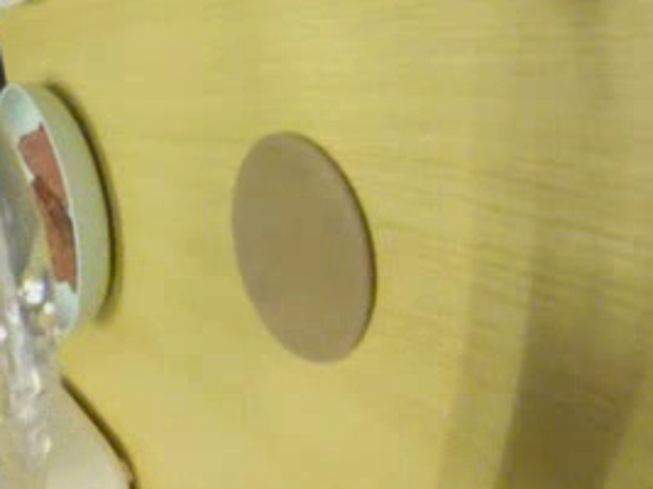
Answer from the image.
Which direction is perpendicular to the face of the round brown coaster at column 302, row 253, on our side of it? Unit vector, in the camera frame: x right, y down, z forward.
[-0.81, 0.23, -0.55]
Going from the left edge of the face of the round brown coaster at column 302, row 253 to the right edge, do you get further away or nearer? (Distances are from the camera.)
Nearer
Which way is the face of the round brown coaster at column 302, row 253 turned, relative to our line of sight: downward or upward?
Downward
